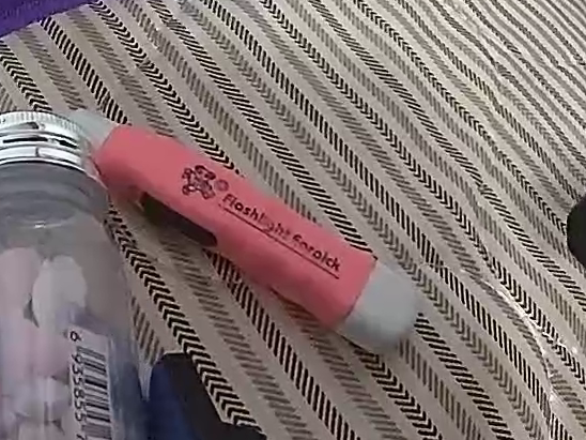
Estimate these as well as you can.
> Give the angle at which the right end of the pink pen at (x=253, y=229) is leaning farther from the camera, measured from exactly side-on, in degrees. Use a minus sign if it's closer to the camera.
-4
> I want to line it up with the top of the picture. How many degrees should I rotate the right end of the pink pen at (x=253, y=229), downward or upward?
Turn it 32 degrees up
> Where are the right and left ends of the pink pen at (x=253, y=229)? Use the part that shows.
(x=410, y=331) and (x=91, y=132)
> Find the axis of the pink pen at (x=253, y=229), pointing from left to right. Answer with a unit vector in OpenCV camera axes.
(0.86, 0.52, -0.02)
